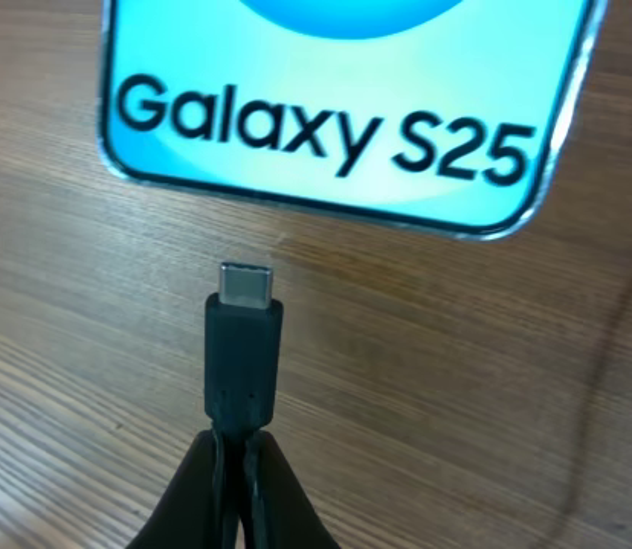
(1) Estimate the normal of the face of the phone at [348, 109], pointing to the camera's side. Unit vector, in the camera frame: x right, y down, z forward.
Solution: (-0.02, 0.19, -0.98)
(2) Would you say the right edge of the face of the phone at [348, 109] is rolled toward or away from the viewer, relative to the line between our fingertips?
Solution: toward the viewer
